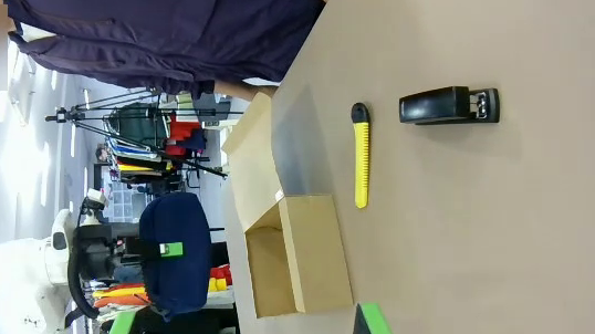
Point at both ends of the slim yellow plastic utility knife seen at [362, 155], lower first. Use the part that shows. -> [361, 207] and [361, 103]
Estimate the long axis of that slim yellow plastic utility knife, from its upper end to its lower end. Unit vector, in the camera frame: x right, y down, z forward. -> (0.02, 0.98, 0.19)
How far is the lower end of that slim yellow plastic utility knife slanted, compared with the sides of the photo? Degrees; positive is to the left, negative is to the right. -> 0
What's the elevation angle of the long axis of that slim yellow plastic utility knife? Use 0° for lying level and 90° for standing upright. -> 4 degrees
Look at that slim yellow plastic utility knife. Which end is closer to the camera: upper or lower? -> upper
